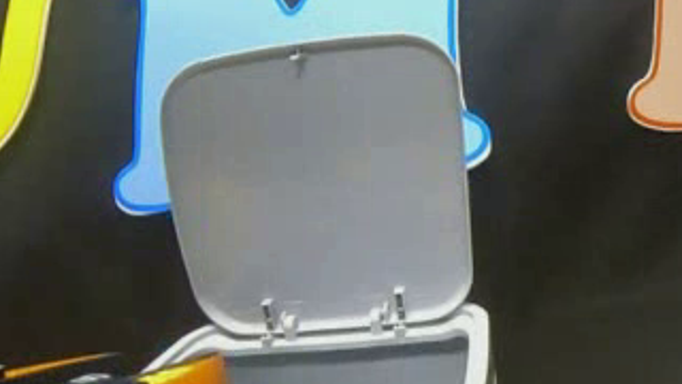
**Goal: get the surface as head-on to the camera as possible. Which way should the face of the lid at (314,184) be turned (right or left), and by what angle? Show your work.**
Normal (right, down, forward): x=-0.25, y=0.25, z=-0.94
Result: Turn it right by 17 degrees

